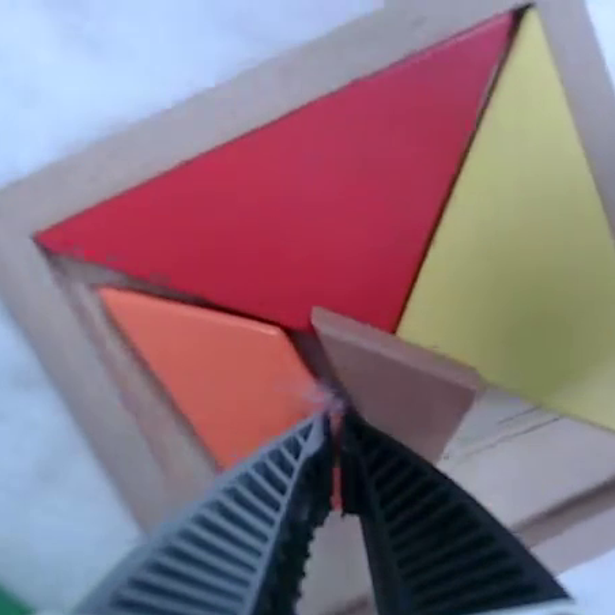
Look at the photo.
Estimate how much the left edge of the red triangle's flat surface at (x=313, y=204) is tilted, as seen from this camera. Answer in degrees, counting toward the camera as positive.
-1

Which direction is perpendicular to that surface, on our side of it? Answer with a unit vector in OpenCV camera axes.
x=-0.02, y=0.15, z=-0.99

